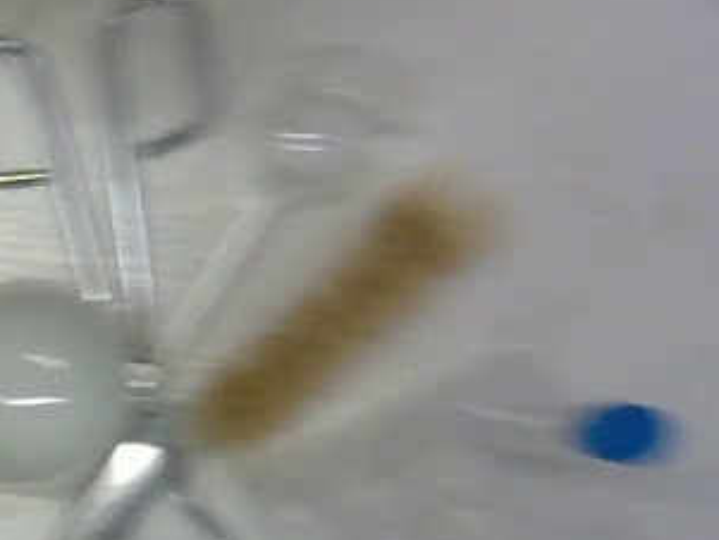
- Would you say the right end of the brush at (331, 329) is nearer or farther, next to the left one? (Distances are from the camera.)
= Farther.
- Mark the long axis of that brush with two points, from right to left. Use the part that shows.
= (474, 198) and (205, 443)
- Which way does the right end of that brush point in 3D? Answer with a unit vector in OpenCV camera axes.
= x=0.65, y=-0.69, z=0.32
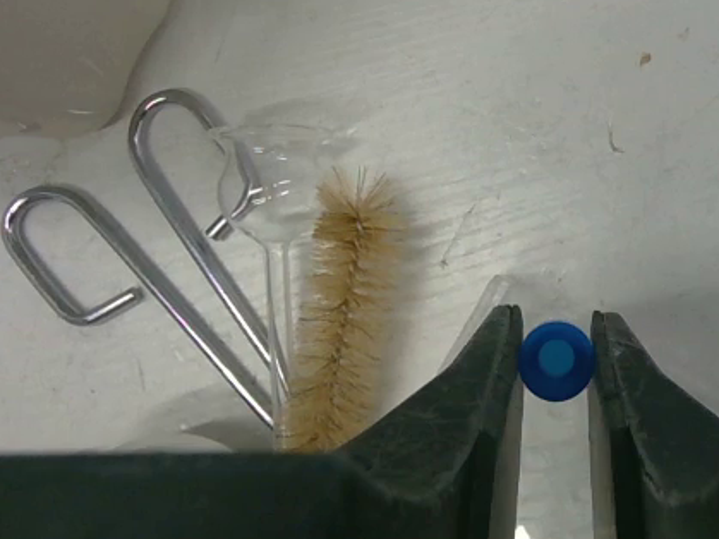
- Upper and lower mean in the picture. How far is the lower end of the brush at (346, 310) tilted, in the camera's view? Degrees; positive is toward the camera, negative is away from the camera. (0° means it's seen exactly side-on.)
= -8
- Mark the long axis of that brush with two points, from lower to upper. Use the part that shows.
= (322, 453) and (369, 173)
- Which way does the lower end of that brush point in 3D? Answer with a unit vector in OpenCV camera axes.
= x=-0.15, y=0.98, z=0.09
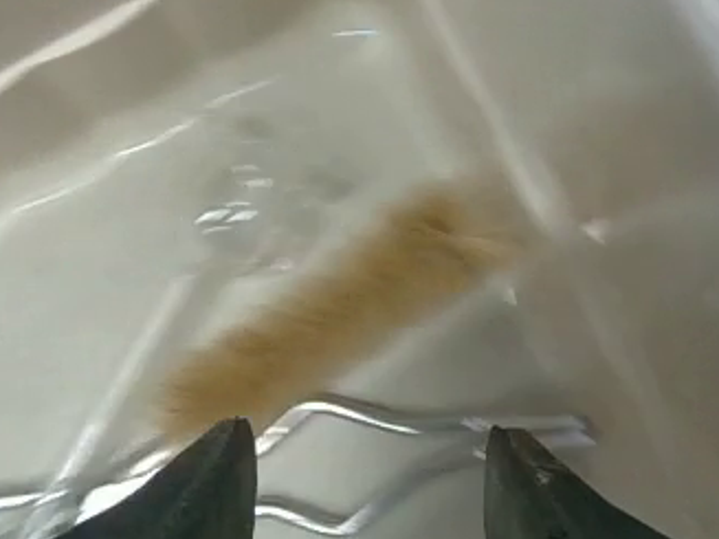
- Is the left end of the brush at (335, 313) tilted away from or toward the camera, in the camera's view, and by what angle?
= 6 degrees away.
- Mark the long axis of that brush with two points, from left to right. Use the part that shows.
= (160, 433) and (508, 194)
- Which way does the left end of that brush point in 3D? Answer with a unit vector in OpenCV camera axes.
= x=-0.82, y=0.57, z=0.05
